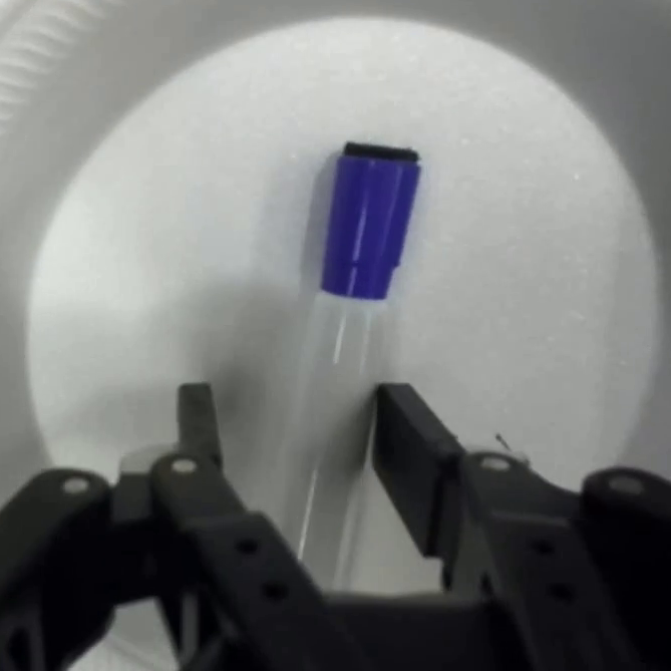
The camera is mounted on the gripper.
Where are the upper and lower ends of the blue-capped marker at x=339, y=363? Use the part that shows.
x=378, y=145 and x=300, y=580
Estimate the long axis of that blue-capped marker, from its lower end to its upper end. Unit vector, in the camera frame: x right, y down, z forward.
[0.16, -0.94, -0.31]
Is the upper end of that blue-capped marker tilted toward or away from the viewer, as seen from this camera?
Toward.
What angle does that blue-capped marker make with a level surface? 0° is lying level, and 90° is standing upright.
3°.
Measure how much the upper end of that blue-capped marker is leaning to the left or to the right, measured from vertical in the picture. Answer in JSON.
{"direction": "right", "degrees": 10}
